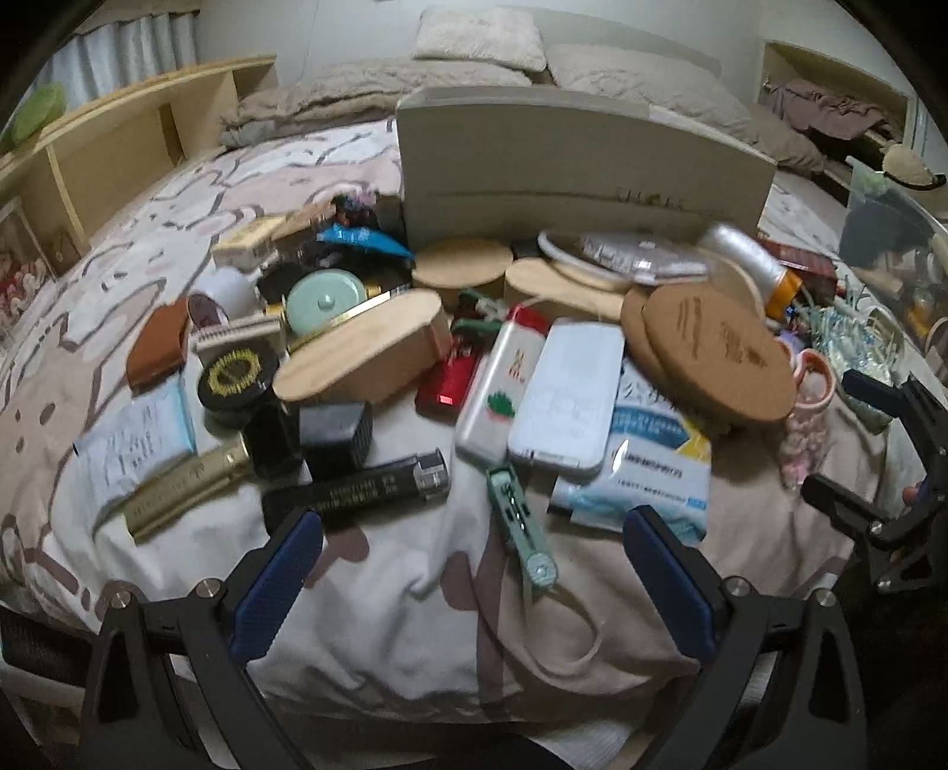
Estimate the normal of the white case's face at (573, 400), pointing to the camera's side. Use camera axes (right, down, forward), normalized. x=-0.12, y=-0.67, z=-0.74
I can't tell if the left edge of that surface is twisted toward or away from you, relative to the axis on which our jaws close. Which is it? Away from me.
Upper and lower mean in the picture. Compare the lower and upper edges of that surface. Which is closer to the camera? The lower edge.
